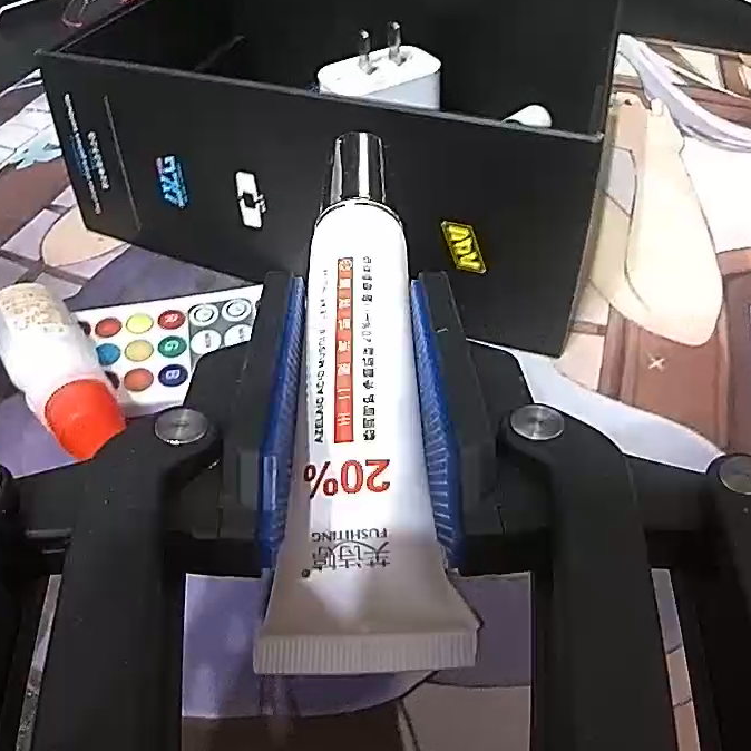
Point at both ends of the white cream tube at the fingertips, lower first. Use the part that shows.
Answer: 360,675 and 357,134
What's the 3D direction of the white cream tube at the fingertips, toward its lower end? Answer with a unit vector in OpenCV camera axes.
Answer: [0.02, 0.87, -0.50]
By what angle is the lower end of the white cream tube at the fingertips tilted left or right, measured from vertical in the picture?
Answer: 0°
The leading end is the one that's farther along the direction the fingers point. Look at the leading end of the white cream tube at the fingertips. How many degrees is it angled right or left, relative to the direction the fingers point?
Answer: 0°
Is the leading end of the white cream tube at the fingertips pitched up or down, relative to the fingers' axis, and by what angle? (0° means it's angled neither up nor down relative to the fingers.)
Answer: up by 25°
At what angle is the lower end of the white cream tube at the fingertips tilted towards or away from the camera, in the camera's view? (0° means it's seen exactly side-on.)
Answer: towards by 32°
